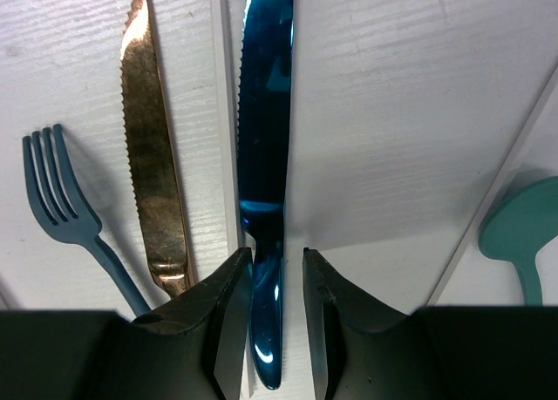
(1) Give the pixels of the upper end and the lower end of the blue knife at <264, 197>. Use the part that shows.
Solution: <262, 0> and <267, 389>
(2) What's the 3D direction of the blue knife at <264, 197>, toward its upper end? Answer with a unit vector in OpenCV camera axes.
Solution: [0.00, -0.93, -0.38]
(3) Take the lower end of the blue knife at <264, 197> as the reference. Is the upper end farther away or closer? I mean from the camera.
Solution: Closer.
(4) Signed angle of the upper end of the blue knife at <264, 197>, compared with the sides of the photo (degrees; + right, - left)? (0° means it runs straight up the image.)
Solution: -1
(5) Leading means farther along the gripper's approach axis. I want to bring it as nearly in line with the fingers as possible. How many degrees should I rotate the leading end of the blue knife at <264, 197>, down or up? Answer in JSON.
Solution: {"turn": "down", "degrees": 65}
